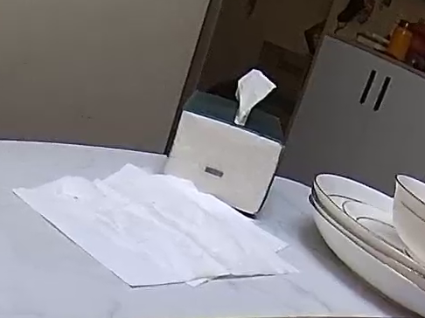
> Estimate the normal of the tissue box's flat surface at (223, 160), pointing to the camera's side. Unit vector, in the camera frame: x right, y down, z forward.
(-0.07, 0.20, -0.98)
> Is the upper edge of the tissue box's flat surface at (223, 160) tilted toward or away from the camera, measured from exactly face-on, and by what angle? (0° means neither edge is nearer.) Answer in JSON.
{"direction": "toward", "degrees": 12}
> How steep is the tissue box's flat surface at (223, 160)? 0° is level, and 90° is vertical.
89 degrees
